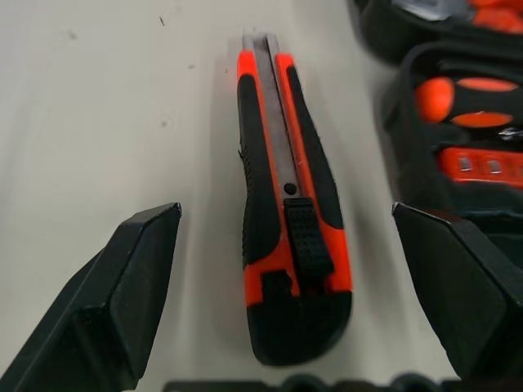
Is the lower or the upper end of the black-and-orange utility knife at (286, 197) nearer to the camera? Lower
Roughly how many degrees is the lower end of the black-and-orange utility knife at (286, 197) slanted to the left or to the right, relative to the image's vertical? Right by 9 degrees
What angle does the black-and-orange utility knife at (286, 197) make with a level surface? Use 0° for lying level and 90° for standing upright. 4 degrees
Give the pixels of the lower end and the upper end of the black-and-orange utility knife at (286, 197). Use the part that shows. (312, 362) and (260, 34)
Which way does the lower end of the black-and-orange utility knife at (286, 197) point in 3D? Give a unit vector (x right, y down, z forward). [0.10, 0.86, -0.50]
